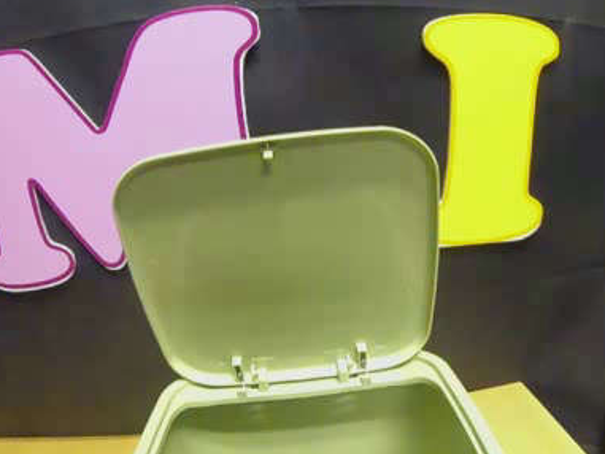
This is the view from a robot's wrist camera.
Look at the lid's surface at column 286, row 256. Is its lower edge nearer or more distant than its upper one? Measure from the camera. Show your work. Normal (right, down, forward): x=0.08, y=0.27, z=-0.96
Result: more distant
